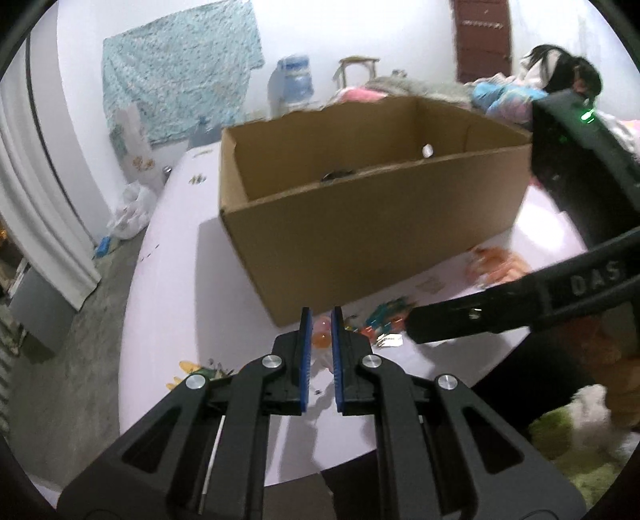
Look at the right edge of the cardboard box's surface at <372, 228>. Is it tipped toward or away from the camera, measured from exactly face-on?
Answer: away from the camera
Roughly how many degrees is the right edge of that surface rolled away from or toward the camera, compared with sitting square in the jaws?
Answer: away from the camera by 19 degrees
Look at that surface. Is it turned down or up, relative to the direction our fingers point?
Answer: down
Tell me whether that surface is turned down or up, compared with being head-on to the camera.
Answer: down
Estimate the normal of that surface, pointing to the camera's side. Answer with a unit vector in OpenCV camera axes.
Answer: x=0.33, y=0.67, z=-0.67
